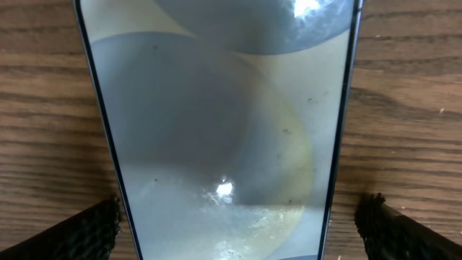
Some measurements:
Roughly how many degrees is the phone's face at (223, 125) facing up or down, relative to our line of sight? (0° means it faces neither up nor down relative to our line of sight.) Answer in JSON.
{"direction": "down", "degrees": 20}
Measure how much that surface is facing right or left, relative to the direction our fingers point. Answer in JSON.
{"direction": "none", "degrees": 0}
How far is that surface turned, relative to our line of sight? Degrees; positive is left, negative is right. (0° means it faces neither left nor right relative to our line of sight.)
2
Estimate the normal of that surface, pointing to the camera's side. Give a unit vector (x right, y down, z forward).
x=0.00, y=0.36, z=-0.93
